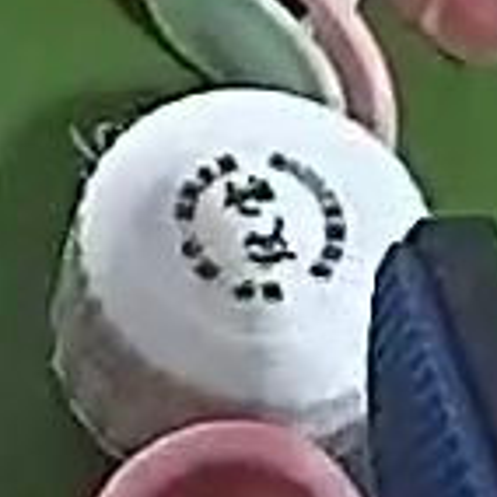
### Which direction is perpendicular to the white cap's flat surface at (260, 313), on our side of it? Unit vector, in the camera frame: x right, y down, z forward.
x=0.18, y=-0.44, z=-0.88

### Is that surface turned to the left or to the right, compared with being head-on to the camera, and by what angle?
to the right by 12 deg

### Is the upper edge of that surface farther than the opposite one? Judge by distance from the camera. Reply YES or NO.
YES

